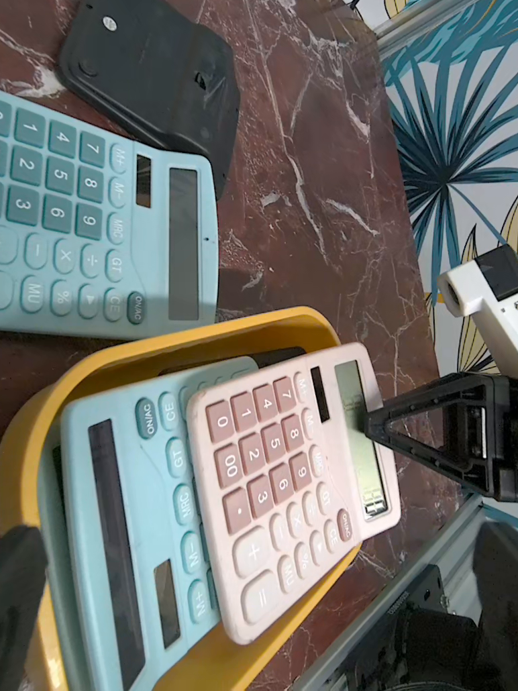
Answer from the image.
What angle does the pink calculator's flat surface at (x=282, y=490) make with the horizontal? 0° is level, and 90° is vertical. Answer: 7 degrees.
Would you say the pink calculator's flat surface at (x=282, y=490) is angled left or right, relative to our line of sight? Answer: Right.
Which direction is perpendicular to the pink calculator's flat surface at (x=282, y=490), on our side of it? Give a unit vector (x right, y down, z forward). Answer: [0.67, -0.16, -0.73]
